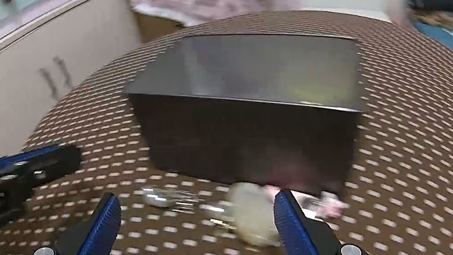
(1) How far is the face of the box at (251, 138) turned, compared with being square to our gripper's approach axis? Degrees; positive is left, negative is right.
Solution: 28
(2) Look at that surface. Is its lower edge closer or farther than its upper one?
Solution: farther
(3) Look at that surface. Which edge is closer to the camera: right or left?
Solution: the right edge
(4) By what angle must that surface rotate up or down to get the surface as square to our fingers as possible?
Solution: turn it 27° up
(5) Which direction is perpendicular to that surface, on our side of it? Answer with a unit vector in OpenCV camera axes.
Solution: [-0.35, 0.61, -0.72]
